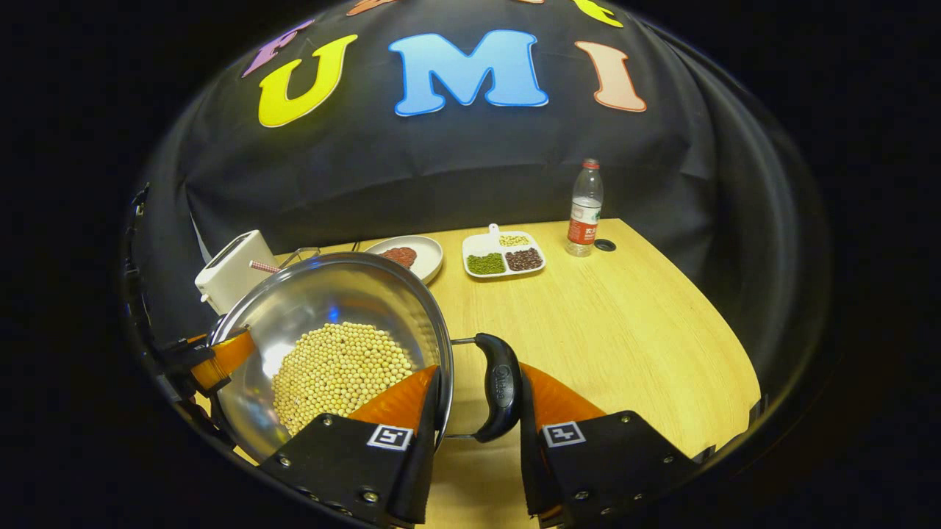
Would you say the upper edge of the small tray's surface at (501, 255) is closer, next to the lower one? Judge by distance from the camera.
no
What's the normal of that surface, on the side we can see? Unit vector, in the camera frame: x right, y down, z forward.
(-0.12, -0.78, -0.62)
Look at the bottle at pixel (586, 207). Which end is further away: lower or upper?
lower
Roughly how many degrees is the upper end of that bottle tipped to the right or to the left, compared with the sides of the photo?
8 degrees right
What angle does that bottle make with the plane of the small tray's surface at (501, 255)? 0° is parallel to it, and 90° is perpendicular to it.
78 degrees
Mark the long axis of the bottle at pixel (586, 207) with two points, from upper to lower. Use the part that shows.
(591, 158) and (577, 256)
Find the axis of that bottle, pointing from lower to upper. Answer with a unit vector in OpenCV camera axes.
(-0.01, -0.89, -0.46)
